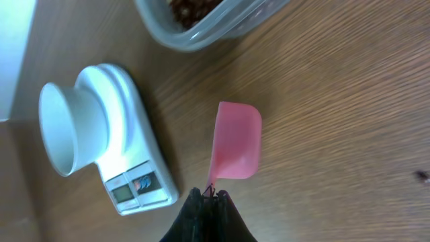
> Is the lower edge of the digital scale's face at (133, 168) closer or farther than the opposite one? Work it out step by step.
Normal (right, down, forward): (-0.55, 0.26, -0.79)
Result: farther
